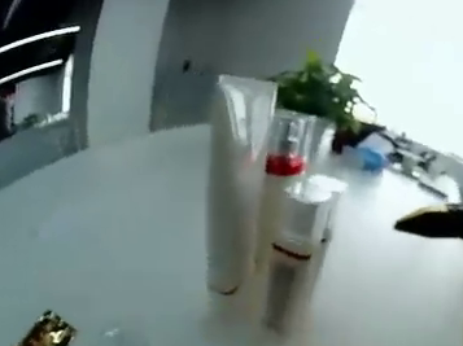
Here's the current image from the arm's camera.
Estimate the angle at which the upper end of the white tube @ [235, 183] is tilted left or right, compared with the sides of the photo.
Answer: 5° right
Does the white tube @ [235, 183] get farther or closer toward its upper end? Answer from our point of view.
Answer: closer
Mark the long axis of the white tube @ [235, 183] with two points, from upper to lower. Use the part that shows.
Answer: [248, 76] and [230, 293]
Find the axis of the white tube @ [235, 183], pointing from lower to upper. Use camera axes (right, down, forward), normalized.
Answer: x=0.05, y=-0.97, z=-0.26
